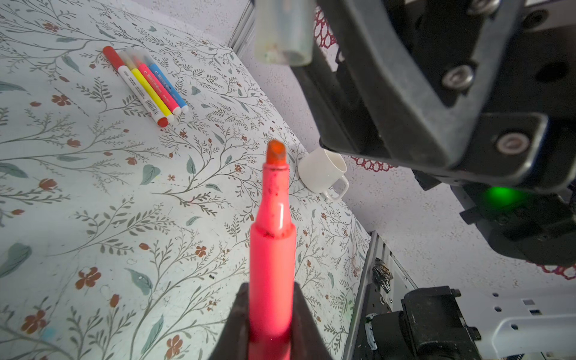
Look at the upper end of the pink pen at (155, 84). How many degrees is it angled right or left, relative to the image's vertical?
left by 38°
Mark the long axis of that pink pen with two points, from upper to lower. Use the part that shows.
(127, 47) and (179, 114)
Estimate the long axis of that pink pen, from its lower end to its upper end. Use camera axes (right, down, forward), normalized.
(-0.65, -0.76, 0.02)
